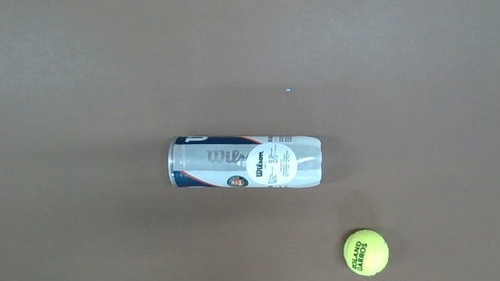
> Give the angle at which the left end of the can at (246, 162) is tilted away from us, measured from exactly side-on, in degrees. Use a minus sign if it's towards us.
7
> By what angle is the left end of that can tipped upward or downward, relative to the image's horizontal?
0 degrees
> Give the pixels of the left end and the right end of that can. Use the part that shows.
(168, 162) and (321, 162)
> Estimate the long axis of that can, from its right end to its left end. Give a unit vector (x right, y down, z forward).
x=-0.99, y=0.00, z=0.11
